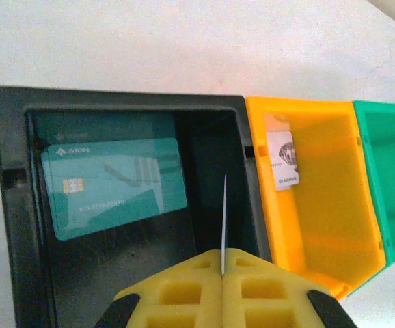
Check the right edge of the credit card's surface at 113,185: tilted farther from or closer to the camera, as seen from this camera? Farther
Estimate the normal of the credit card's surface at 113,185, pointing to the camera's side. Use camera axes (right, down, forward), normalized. x=0.47, y=-0.11, z=-0.88
